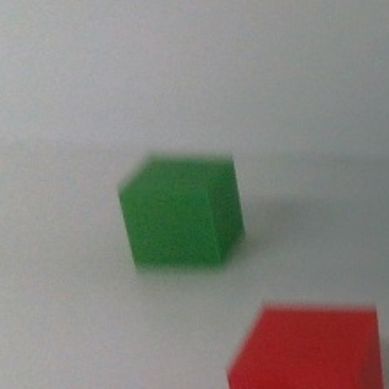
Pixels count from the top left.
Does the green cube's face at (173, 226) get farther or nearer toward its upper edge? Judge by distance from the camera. nearer
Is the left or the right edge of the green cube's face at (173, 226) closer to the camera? the right edge
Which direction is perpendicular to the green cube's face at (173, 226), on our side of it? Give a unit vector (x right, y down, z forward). x=-0.28, y=0.52, z=-0.80
